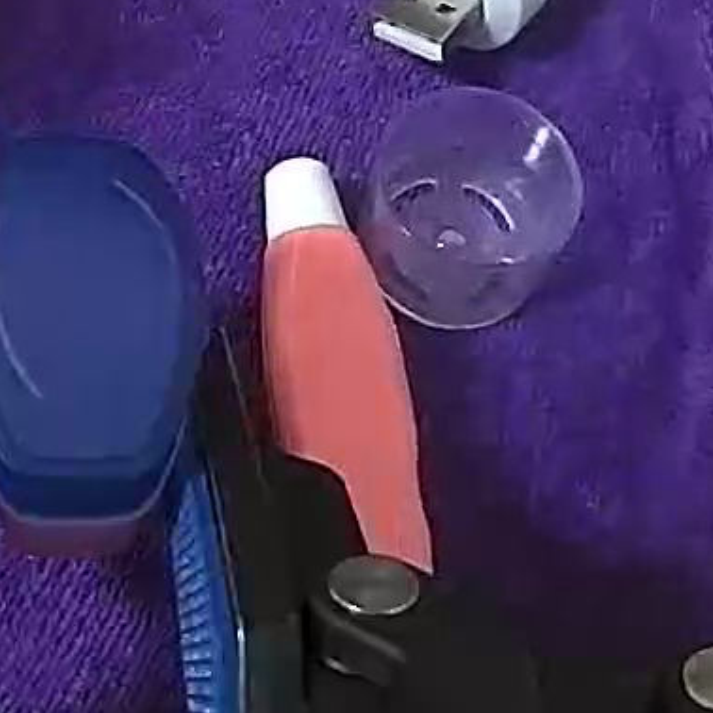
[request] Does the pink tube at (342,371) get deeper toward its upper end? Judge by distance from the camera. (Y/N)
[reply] Y
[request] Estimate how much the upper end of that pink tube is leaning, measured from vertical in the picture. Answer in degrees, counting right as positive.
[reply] -18
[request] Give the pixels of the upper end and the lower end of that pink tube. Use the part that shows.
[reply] (274,165) and (406,577)
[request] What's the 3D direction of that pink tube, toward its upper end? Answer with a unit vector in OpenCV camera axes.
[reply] x=-0.30, y=-0.87, z=0.39
